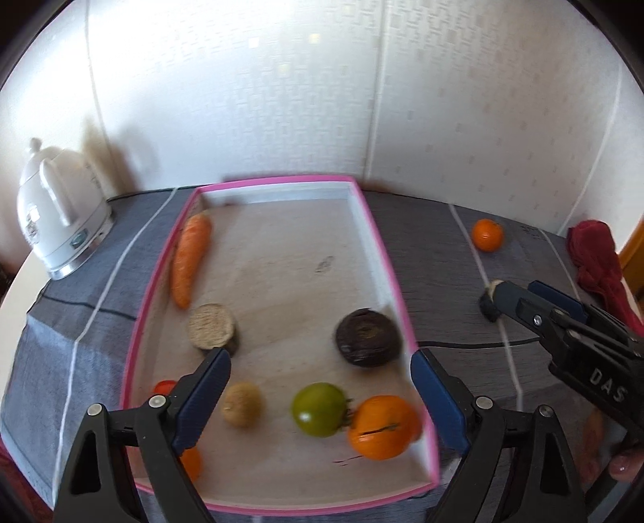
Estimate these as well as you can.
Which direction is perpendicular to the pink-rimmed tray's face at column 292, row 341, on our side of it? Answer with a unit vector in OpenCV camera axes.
x=0.04, y=-0.68, z=-0.73
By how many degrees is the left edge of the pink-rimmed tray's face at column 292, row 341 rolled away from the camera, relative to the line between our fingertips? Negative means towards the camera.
-1
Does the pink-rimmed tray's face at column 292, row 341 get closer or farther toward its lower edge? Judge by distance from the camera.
Closer
